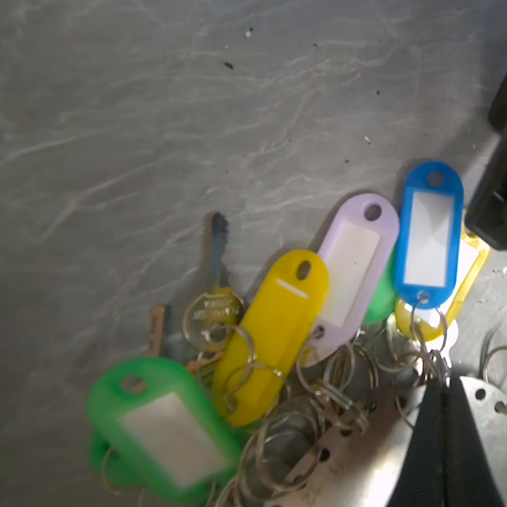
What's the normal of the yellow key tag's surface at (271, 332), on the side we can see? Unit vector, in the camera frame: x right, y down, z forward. x=-0.50, y=-0.22, z=-0.84
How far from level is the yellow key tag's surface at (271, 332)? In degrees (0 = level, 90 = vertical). 20°.
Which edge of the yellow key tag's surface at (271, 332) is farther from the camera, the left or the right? The left edge.
